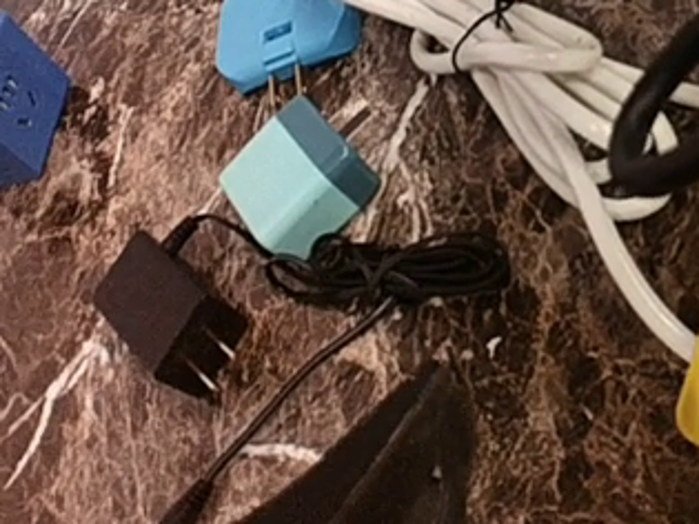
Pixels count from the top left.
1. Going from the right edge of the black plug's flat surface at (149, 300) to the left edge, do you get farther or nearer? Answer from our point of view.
Farther
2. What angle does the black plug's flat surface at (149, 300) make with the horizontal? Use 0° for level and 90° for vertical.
1 degree
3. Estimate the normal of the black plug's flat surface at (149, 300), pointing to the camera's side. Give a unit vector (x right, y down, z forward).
(-0.49, -0.36, -0.79)
